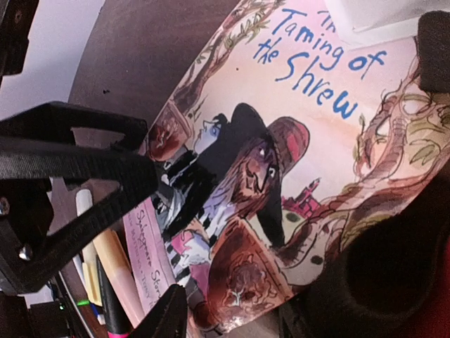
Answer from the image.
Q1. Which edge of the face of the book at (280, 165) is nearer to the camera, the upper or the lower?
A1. the lower edge

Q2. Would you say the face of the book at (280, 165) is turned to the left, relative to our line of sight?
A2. yes

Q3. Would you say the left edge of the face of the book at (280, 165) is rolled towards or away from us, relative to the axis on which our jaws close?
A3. away from us

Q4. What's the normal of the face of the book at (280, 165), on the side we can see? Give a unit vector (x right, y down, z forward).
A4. x=-0.66, y=-0.21, z=-0.72

